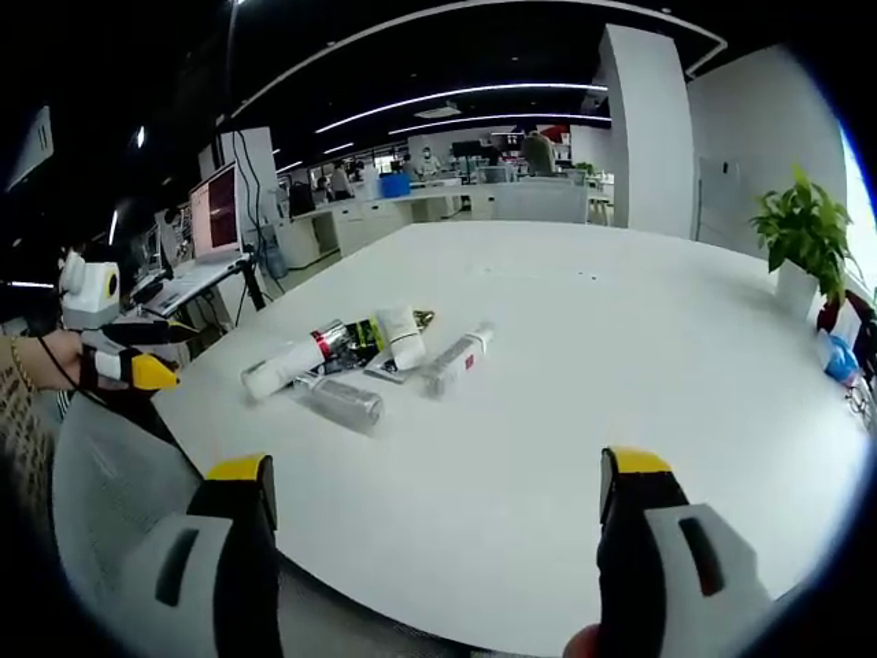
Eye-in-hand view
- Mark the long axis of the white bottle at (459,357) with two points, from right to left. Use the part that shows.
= (493,325) and (425,388)
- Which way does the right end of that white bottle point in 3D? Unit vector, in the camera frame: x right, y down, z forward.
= [0.62, -0.48, 0.62]
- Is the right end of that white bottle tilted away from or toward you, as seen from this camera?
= away from me
